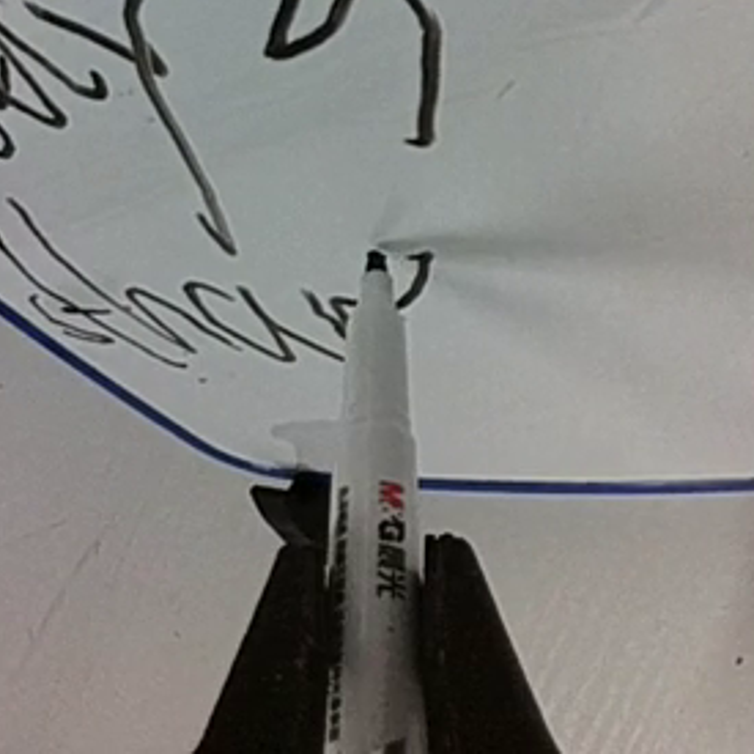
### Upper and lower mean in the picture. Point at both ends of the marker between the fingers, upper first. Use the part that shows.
[376, 253] and [375, 753]

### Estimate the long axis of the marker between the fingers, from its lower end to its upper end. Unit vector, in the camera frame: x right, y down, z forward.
x=0.00, y=-0.66, z=0.75

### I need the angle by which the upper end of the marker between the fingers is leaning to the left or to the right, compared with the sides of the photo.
0 deg

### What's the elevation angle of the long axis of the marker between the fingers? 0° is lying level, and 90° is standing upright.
27 deg

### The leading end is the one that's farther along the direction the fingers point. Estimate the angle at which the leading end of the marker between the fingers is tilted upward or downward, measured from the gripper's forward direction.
1 deg down

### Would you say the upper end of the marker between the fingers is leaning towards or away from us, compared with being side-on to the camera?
away

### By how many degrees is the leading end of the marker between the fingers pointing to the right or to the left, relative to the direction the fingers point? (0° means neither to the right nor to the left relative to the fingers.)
0 deg

